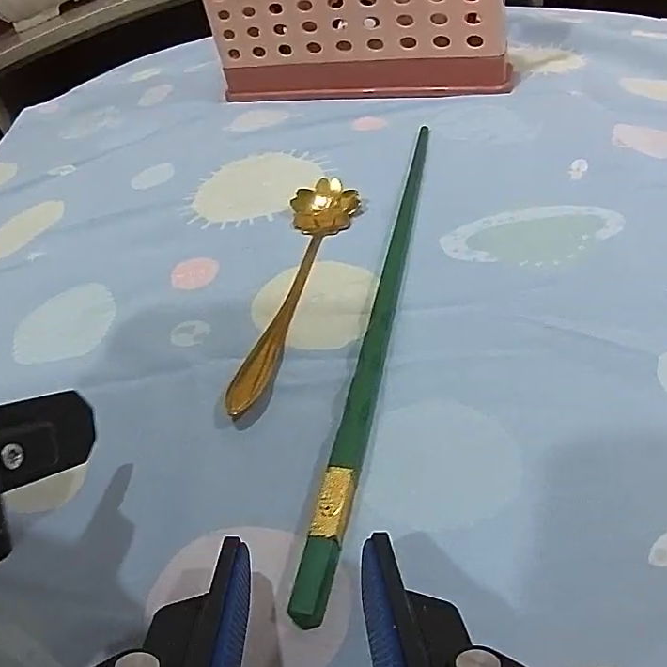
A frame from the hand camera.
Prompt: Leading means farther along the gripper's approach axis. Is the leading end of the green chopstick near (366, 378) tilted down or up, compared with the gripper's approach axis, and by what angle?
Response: 37° up

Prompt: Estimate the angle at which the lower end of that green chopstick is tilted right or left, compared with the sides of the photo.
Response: 14° left

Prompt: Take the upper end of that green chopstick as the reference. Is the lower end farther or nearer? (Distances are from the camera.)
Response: nearer

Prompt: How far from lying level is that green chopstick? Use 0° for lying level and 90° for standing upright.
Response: 2°

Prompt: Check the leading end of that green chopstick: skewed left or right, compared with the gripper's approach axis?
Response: right

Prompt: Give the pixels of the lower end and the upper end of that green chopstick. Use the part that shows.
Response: (300, 628) and (425, 127)

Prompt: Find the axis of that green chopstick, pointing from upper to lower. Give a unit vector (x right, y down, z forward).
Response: [-0.22, 0.68, -0.70]

